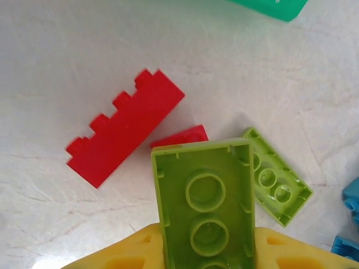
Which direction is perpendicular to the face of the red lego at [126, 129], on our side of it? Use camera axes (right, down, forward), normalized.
(0.14, 0.00, -0.99)
